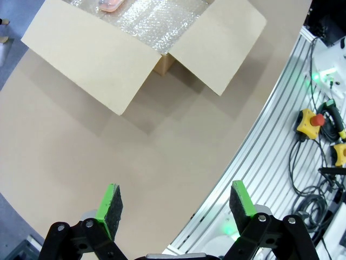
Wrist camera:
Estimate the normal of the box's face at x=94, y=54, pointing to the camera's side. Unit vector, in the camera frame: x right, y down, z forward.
x=-0.05, y=0.08, z=-1.00

